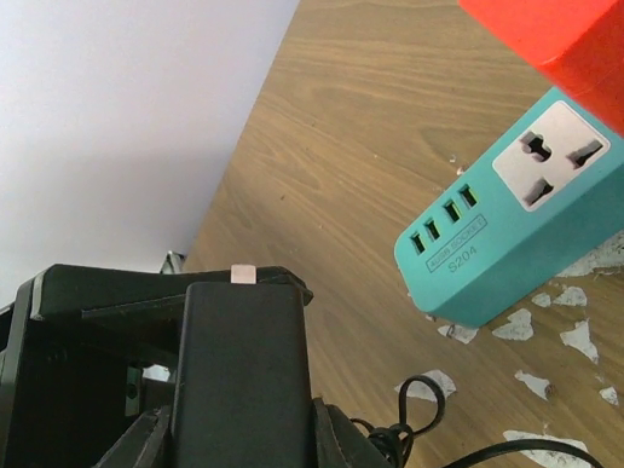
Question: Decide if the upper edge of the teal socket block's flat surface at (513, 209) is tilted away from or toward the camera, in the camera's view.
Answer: Away from the camera.

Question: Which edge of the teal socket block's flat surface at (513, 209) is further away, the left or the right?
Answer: The left edge.

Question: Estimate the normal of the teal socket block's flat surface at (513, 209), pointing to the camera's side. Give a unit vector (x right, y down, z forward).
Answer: (-0.80, -0.31, -0.52)

